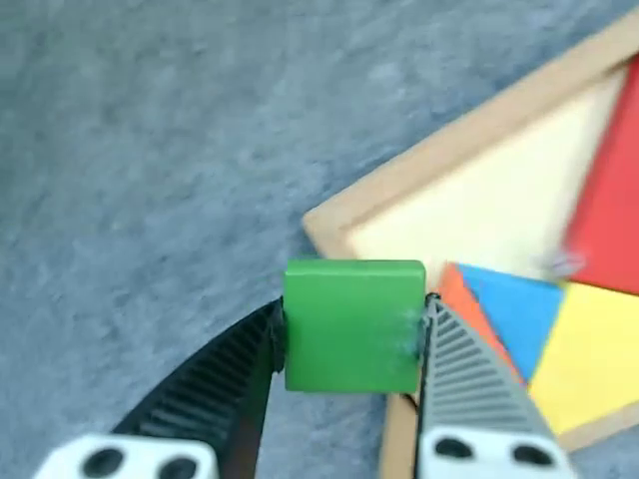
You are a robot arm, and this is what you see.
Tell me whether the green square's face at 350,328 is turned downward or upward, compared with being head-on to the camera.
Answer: Downward.
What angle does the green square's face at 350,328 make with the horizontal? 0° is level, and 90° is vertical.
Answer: 9 deg.
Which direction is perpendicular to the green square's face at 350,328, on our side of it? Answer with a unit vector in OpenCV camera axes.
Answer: (0.04, 0.30, -0.95)
